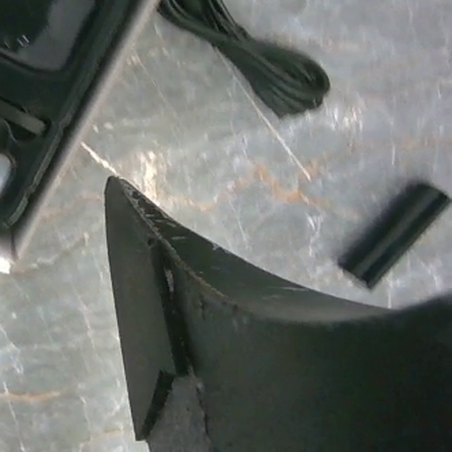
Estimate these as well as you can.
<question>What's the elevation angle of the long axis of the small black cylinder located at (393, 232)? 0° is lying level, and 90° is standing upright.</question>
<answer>0 degrees</answer>
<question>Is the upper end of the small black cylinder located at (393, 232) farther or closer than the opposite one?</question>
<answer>Farther</answer>
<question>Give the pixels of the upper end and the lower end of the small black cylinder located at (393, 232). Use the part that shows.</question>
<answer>(433, 186) and (354, 277)</answer>
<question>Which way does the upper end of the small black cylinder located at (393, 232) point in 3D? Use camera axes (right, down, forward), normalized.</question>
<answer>[0.64, -0.77, 0.07]</answer>
